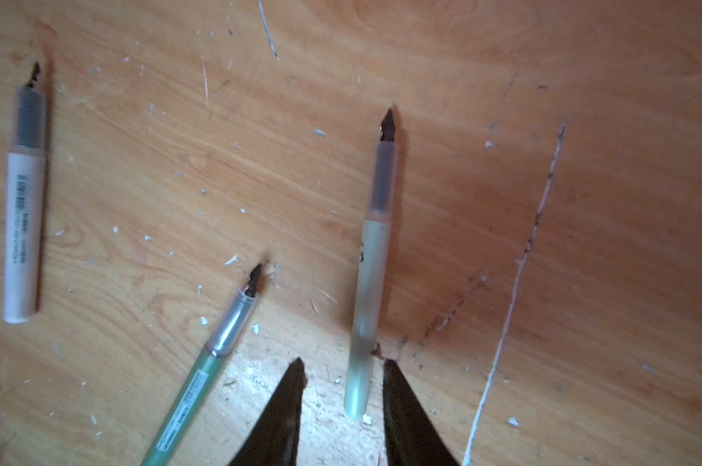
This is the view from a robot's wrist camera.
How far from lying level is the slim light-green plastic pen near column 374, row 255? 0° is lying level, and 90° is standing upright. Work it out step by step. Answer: Ends: upper column 393, row 108; lower column 352, row 418
Axis, lower to upper (right, down, forward): [0.13, -0.99, -0.10]
Up: [-0.09, 0.05, -0.99]
Result: 2°
